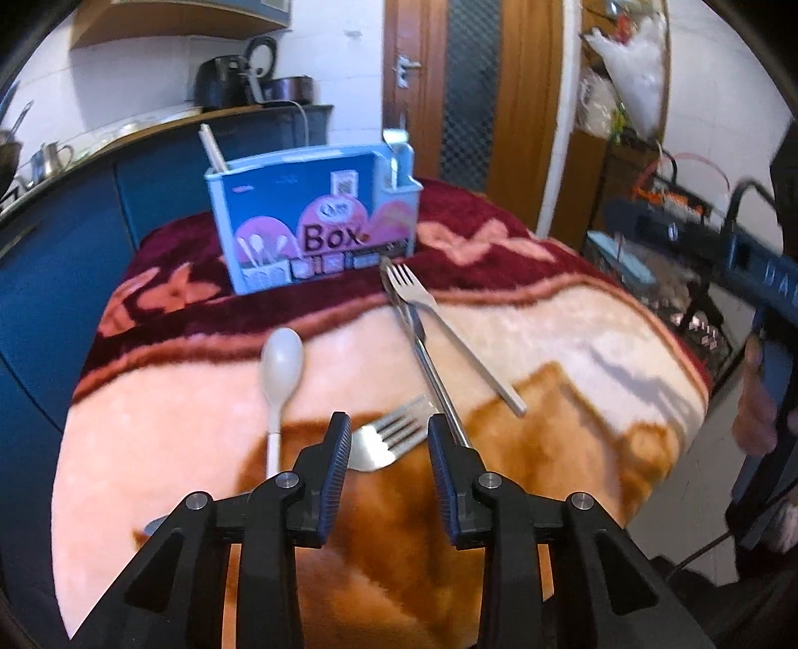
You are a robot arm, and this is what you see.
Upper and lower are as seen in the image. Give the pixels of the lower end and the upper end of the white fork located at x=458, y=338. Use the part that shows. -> x=524, y=414 and x=389, y=265
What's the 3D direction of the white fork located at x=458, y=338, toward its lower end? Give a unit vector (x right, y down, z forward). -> (0.46, 0.59, -0.66)
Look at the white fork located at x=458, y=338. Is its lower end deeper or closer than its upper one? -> Closer
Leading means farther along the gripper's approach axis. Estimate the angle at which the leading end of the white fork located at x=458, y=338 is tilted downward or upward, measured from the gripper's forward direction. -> Up by 29 degrees
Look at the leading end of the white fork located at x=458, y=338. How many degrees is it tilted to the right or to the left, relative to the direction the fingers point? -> Left by 29 degrees
